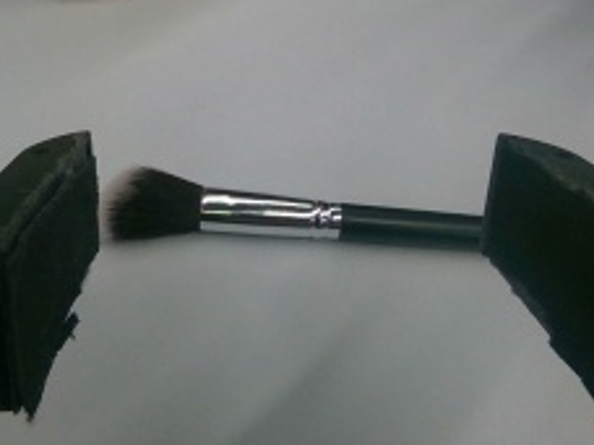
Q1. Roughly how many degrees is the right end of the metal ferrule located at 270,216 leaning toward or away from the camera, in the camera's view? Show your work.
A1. Ends: right 340,222; left 200,209
Axis, left to right (right, down, forward): [0.98, 0.09, 0.16]
Result: away from the camera by 6°

